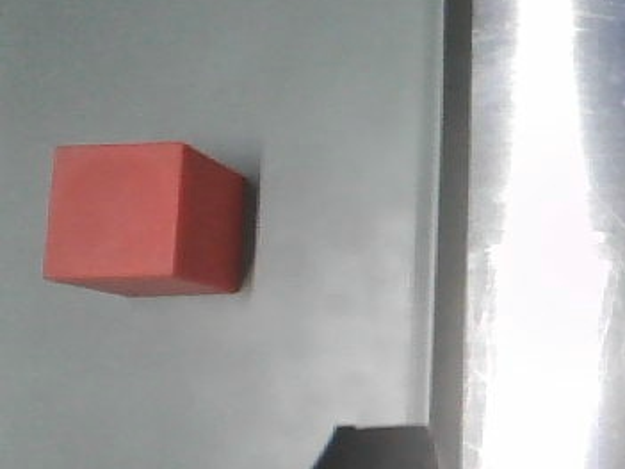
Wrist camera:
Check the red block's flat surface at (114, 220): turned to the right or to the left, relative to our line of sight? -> Left
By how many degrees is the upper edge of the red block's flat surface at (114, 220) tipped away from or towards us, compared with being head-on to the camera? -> 12 degrees away
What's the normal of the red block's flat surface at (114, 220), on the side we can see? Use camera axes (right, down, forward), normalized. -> (-0.36, -0.16, -0.92)
